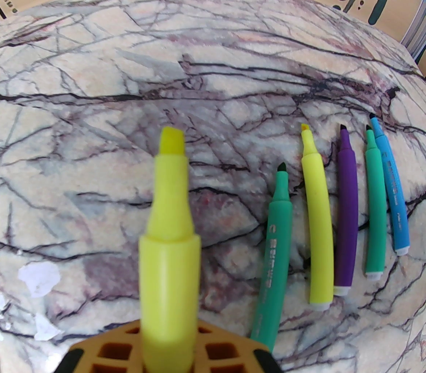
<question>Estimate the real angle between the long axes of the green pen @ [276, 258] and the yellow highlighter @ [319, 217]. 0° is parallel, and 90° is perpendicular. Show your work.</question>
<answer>Ends: lower [259, 350]; upper [280, 163]
Axis, upper to lower (right, down, forward): (-0.10, 0.94, -0.31)
Other ends: upper [302, 124]; lower [320, 310]
Other axis, lower to upper: (-0.03, -0.95, 0.32)
Result: 7 degrees.</answer>
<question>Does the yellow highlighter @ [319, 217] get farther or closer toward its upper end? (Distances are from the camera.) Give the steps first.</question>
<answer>Ends: upper [302, 124]; lower [320, 310]
Axis, lower to upper (right, down, forward): (-0.03, -0.95, 0.32)
Result: Farther.</answer>
